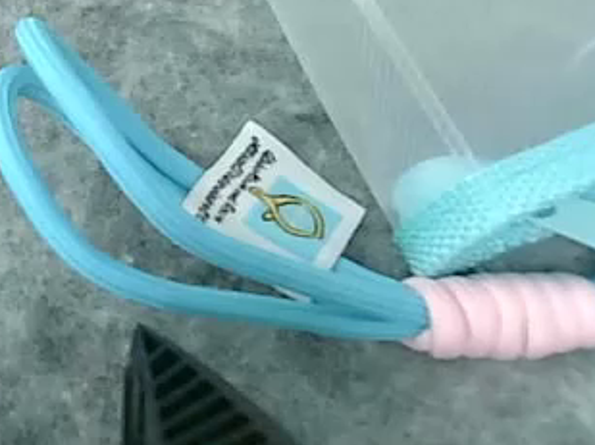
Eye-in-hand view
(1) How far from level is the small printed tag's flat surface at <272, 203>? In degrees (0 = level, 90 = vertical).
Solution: 16 degrees
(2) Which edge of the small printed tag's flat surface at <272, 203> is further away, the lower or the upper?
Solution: upper
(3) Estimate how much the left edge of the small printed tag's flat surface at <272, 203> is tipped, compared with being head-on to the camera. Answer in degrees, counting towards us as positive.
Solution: 20
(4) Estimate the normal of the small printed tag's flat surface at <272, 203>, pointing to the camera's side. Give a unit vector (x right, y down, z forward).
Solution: [0.31, -0.55, -0.78]
